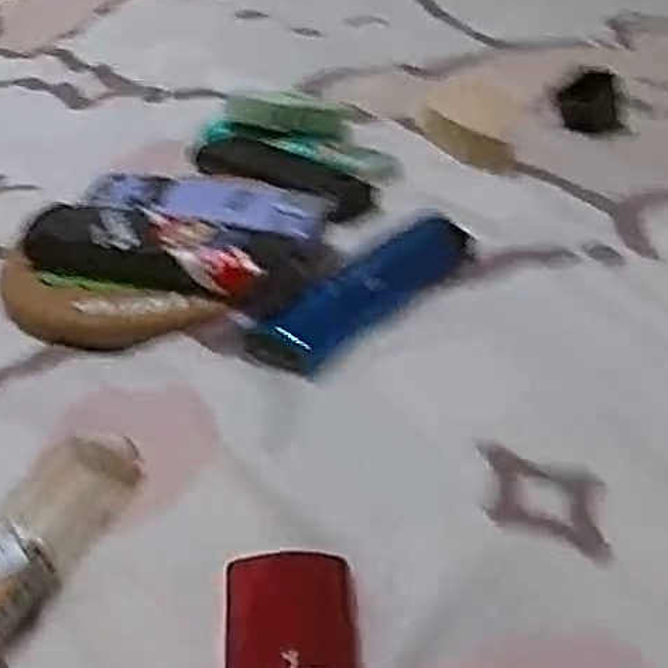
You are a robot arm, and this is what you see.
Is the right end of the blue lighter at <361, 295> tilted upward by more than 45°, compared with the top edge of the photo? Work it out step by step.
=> Ends: right <461, 222>; left <263, 371>
Result: no
